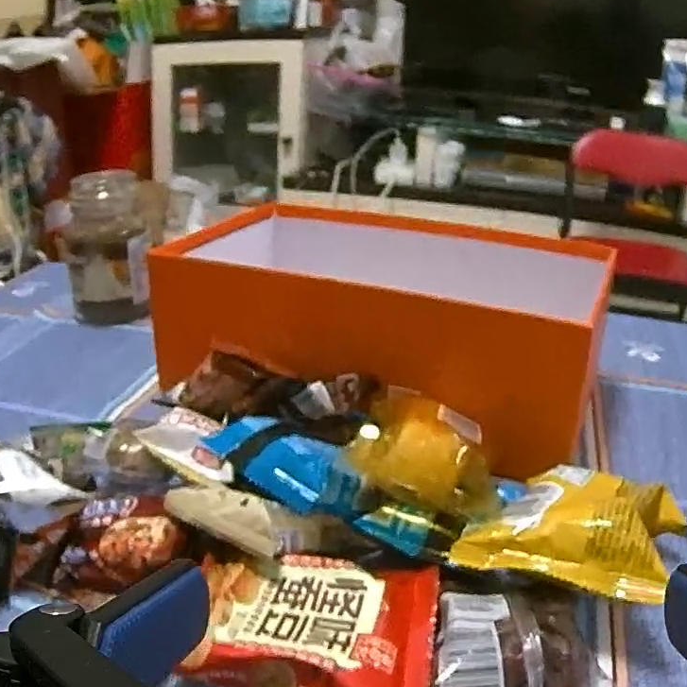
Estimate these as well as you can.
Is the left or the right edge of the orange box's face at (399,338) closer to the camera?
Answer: right
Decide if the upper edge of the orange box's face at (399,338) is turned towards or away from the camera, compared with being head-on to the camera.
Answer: towards
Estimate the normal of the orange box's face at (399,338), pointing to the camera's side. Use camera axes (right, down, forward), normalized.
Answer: x=-0.43, y=0.32, z=-0.84
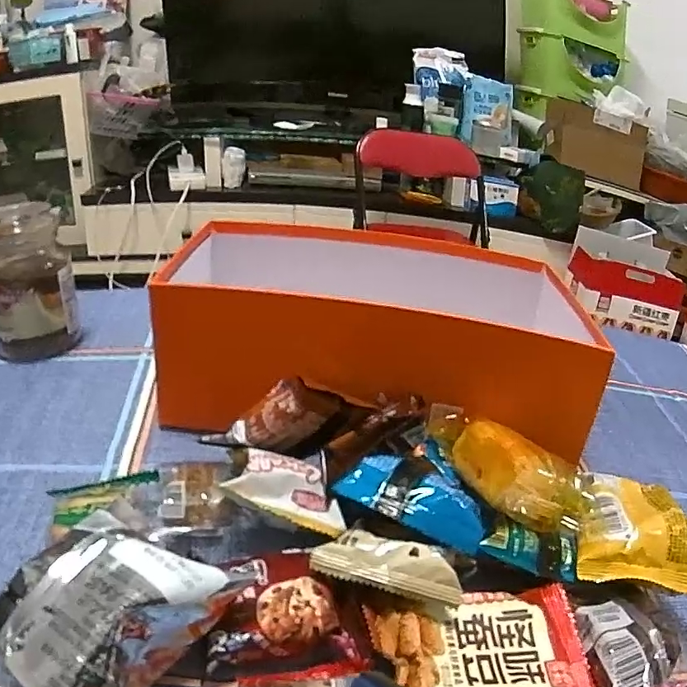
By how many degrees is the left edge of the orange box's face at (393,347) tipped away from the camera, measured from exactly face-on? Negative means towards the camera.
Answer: 0
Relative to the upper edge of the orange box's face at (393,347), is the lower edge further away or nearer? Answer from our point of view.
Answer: further away
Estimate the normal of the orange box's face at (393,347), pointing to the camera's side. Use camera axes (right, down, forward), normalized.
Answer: x=-0.07, y=0.40, z=-0.91
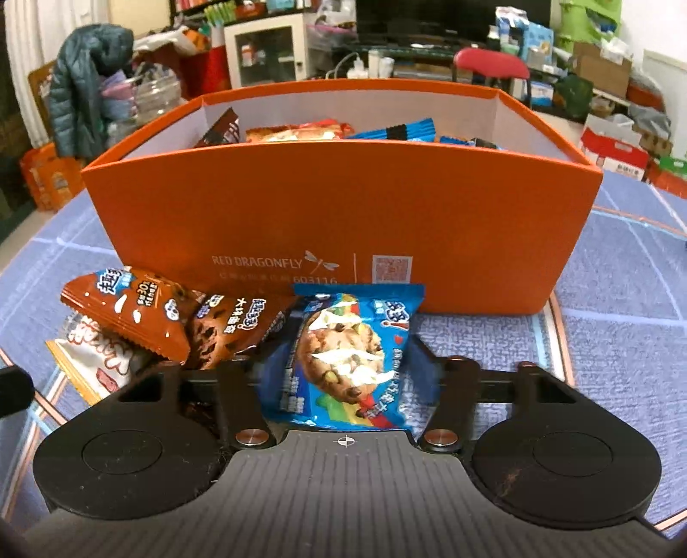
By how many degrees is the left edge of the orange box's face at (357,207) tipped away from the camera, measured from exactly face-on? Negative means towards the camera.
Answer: 6
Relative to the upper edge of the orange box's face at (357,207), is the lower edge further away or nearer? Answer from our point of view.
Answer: further away
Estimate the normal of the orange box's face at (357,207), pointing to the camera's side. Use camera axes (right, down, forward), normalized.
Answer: x=-0.11, y=0.71, z=-0.70
